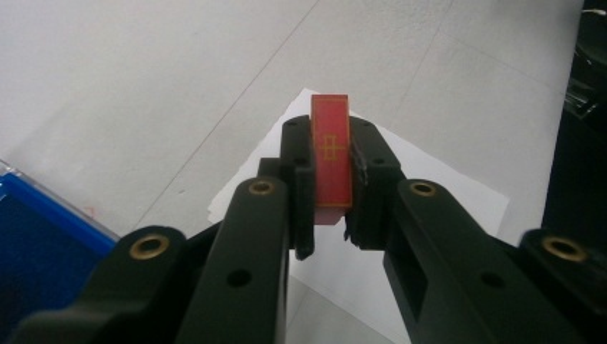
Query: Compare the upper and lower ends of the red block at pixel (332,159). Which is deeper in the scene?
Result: Upper
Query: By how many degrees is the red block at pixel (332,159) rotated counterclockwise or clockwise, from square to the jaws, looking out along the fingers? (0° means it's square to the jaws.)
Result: Counterclockwise by 2 degrees
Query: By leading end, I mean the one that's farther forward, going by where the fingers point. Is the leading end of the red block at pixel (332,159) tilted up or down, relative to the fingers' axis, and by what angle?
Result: Up by 62 degrees
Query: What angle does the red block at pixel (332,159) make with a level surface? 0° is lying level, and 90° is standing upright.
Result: 13 degrees
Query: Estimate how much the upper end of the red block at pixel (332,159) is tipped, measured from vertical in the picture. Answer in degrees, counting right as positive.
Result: -3
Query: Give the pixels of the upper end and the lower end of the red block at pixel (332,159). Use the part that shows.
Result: (329,94) and (335,224)
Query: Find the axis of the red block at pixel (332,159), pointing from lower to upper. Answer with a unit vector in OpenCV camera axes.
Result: (-0.03, -0.98, 0.18)
